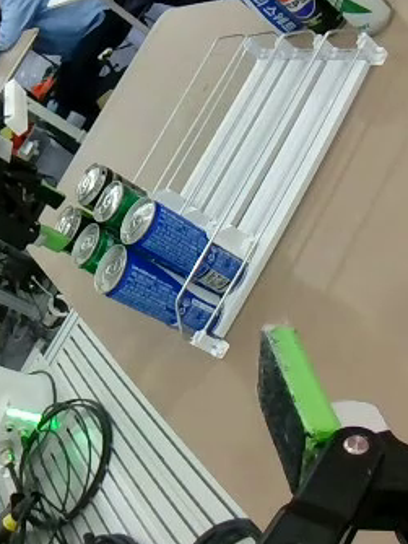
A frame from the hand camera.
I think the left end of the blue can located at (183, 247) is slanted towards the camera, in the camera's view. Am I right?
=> Yes
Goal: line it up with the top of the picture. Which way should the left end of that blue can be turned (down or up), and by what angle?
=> Turn it 31° down
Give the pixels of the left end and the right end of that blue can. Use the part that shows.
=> (127, 213) and (238, 281)
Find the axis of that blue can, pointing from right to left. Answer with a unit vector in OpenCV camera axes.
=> (-0.73, -0.43, -0.53)
